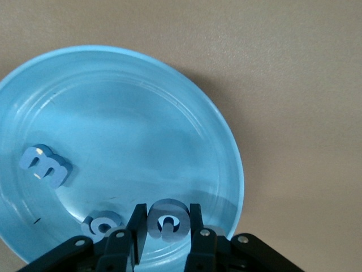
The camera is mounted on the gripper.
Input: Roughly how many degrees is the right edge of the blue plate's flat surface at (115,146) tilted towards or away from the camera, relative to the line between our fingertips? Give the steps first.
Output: Normal (right, down, forward): (-0.06, 0.27, -0.96)
Line between the fingertips: (1.00, -0.01, 0.00)
Result: 4° towards
